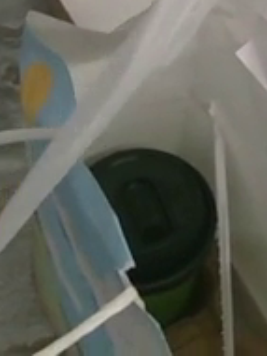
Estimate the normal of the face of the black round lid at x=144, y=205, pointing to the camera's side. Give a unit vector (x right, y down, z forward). x=0.03, y=-0.56, z=-0.83
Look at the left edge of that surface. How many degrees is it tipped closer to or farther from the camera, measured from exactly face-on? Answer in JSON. {"direction": "closer", "degrees": 3}
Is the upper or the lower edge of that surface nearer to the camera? The lower edge.
